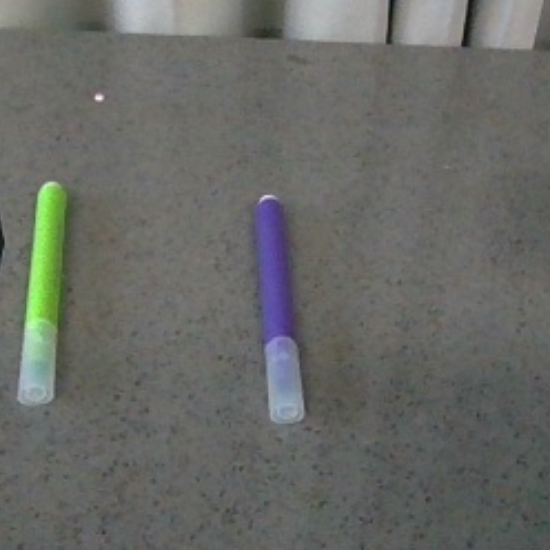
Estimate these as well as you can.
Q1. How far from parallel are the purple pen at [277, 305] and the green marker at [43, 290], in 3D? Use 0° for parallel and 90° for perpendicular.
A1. 5°

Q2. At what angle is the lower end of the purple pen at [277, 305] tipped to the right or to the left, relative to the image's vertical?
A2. 5° to the right

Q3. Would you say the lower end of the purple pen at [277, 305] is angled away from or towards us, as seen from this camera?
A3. towards us

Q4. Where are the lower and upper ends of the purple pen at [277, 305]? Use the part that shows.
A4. [287, 423] and [267, 195]

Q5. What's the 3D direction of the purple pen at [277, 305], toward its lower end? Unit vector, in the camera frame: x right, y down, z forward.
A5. (0.06, 0.73, -0.68)

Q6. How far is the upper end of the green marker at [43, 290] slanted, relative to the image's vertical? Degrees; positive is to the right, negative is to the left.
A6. 4

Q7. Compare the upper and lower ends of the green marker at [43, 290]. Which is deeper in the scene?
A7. the upper end

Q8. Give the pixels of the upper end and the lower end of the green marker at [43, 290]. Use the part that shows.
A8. [51, 182] and [35, 404]

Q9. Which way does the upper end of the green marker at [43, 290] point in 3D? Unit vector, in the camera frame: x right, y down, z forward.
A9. (-0.16, -0.73, 0.67)

